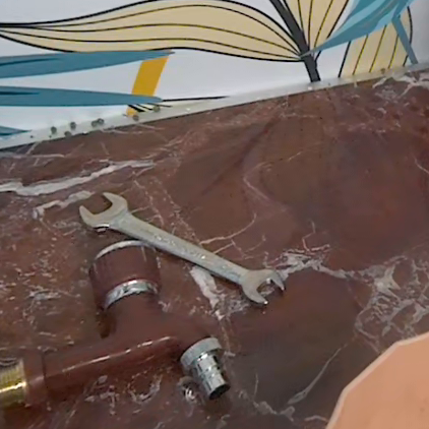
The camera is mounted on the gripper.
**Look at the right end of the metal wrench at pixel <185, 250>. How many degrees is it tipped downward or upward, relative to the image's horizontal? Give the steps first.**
Ends: right <279, 295>; left <83, 202>
Result: 25 degrees downward

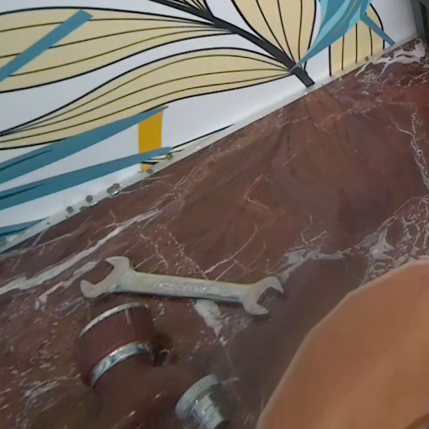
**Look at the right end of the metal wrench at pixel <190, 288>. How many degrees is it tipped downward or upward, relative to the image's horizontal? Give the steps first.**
Ends: right <281, 300>; left <84, 274>
Result: 8 degrees downward

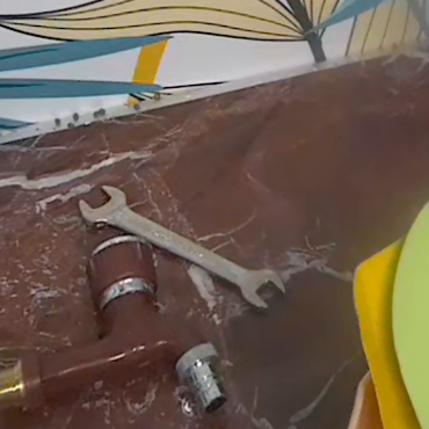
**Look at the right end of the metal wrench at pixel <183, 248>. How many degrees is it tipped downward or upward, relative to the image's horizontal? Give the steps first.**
Ends: right <280, 298>; left <85, 197>
Result: 27 degrees downward

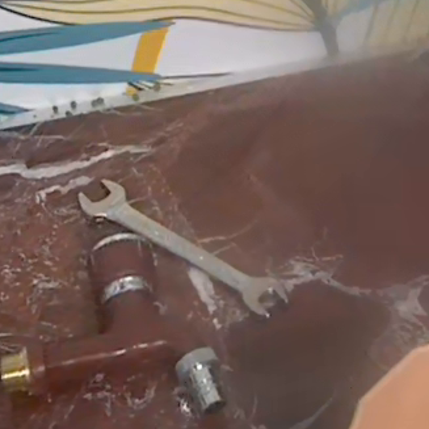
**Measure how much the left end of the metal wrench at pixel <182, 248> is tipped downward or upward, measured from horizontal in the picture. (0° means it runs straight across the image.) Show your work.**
Ends: left <83, 189>; right <281, 307>
Result: 31 degrees upward

